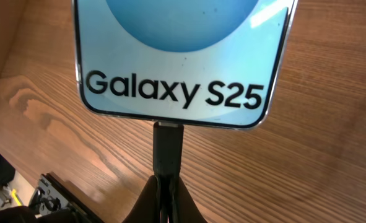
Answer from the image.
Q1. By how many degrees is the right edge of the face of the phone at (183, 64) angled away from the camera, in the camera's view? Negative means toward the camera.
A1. 0

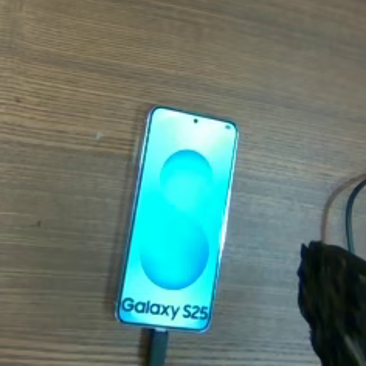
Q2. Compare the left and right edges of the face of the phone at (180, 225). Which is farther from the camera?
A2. the right edge

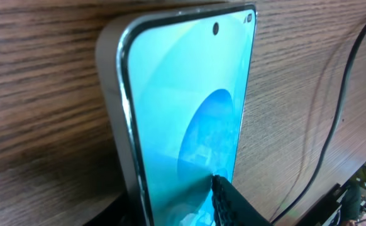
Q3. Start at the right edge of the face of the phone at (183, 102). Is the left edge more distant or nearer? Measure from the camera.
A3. nearer

